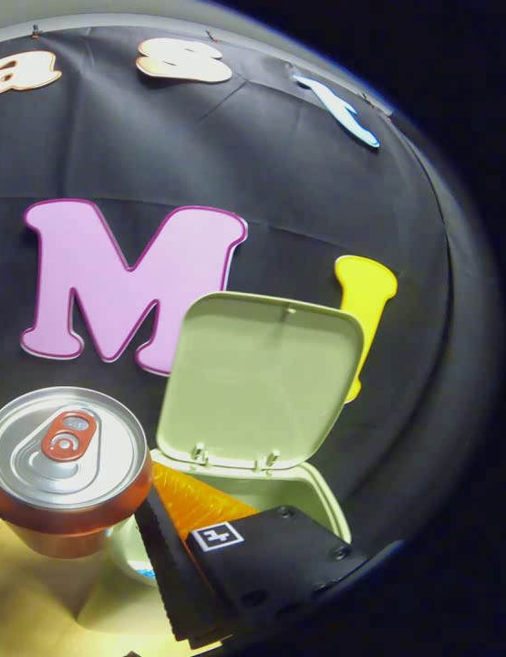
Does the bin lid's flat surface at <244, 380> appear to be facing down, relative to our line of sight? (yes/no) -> yes
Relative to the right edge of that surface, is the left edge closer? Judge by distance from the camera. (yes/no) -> yes
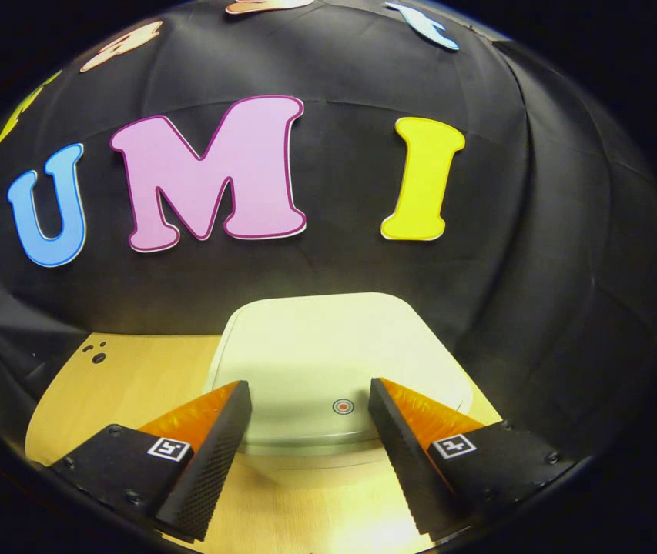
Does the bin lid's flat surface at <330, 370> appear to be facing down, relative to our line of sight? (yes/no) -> no
